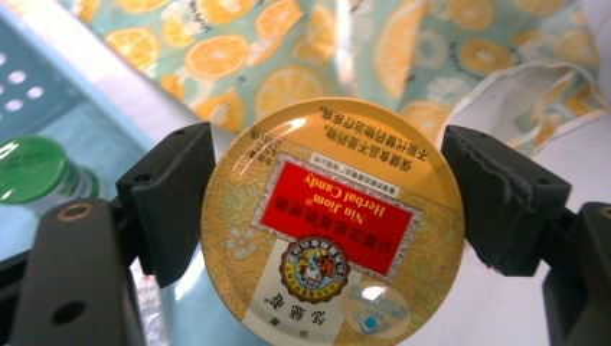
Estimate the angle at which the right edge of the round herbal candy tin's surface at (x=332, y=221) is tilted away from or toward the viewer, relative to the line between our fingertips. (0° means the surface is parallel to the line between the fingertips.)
1° toward
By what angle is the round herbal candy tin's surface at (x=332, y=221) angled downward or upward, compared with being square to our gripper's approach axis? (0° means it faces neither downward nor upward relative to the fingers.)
19° up
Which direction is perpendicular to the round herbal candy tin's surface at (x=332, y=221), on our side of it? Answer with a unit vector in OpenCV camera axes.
(-0.02, -0.03, -1.00)
